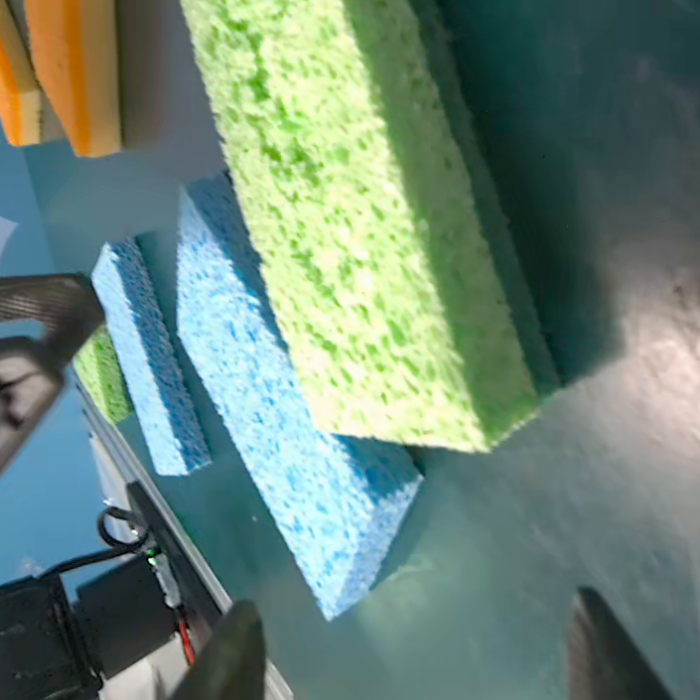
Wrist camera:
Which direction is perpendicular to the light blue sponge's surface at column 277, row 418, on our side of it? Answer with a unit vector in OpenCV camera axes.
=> [-0.83, 0.32, -0.46]
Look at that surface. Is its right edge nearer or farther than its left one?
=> Nearer
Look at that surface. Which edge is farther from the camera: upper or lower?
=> Lower
